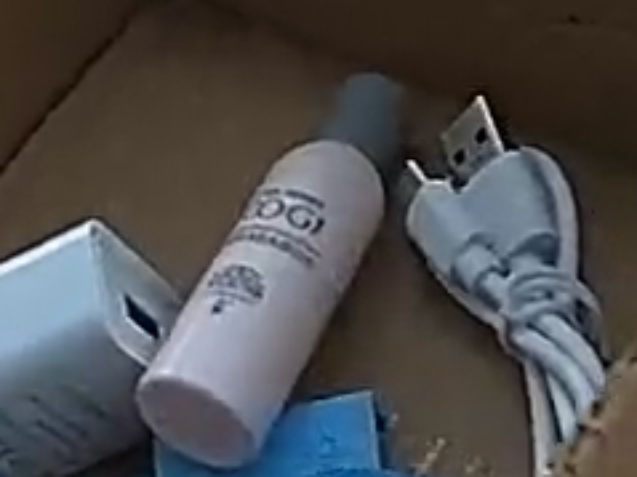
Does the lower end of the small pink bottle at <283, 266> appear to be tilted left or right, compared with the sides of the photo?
Left.
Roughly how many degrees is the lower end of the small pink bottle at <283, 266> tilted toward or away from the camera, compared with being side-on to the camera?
Toward by 37 degrees.
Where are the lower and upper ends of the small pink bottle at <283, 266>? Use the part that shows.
<173, 450> and <398, 83>
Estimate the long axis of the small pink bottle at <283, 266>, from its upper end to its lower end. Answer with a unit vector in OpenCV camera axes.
x=-0.42, y=0.68, z=-0.61
